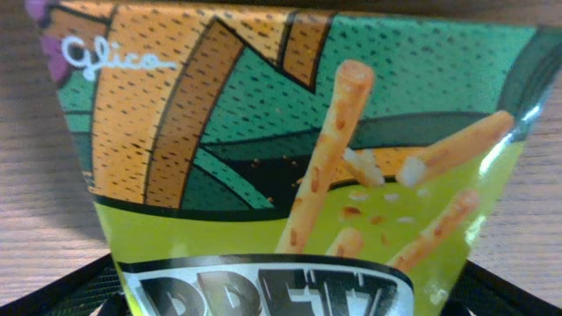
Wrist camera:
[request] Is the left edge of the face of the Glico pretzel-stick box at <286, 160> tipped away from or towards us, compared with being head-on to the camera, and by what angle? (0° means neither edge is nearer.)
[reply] 2 degrees away
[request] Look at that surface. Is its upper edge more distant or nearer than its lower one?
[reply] nearer
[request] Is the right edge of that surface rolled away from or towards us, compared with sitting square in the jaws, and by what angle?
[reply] 2 degrees towards
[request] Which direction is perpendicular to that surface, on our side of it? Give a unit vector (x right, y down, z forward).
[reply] [-0.04, 0.38, -0.92]
